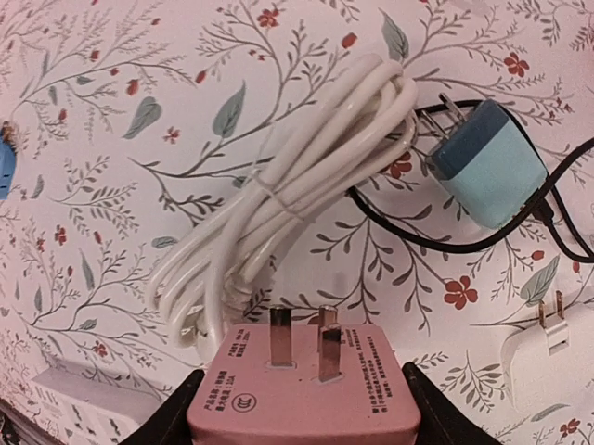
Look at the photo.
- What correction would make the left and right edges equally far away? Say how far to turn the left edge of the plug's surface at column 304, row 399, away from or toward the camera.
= Turn it 1° away from the camera
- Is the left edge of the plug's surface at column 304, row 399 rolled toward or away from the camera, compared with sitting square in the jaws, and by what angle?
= 1° toward
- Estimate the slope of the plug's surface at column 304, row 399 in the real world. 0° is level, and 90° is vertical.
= 87°
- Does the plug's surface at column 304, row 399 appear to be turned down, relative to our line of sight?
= No
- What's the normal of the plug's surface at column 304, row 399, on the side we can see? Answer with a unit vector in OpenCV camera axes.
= x=0.00, y=-0.99, z=-0.17
